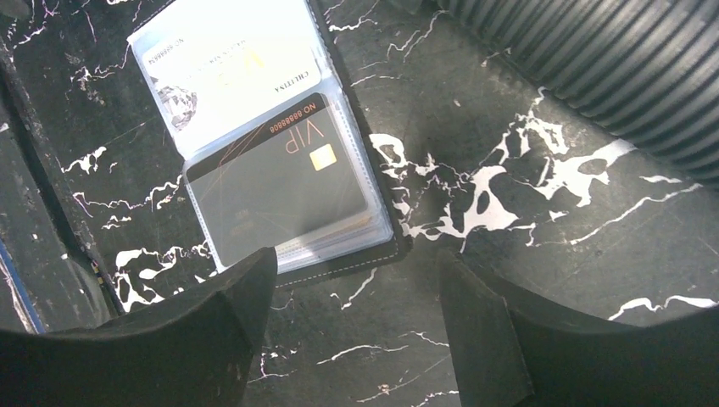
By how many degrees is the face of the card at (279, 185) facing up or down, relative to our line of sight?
Down by 7 degrees.
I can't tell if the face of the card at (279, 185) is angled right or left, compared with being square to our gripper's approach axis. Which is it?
Left.
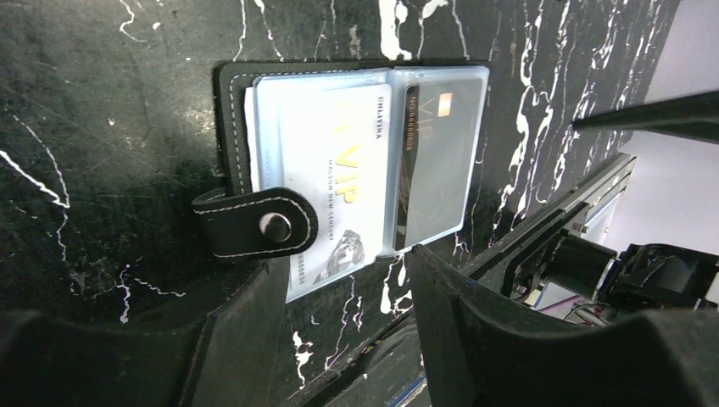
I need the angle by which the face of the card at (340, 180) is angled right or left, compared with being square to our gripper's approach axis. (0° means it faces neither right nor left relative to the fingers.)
Right by 40 degrees.
